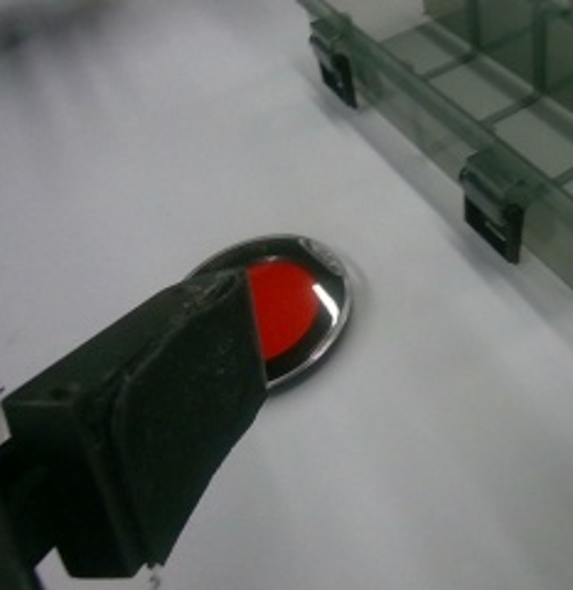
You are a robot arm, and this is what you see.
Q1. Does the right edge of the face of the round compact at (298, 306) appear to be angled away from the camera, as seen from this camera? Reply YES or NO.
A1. NO

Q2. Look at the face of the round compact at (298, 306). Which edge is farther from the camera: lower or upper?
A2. The upper edge.

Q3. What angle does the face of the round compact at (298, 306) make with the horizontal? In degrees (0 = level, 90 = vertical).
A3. 1°.

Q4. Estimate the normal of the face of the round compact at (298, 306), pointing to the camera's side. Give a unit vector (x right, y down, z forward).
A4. (-0.34, -0.57, -0.74)

